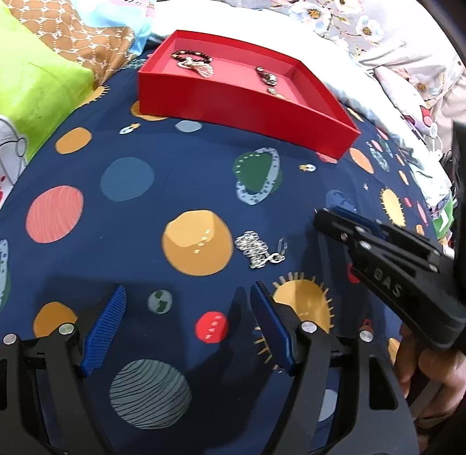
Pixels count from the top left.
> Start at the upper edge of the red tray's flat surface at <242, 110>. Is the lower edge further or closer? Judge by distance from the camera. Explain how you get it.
Normal (right, down, forward): x=-0.01, y=0.90, z=-0.44
Result: further
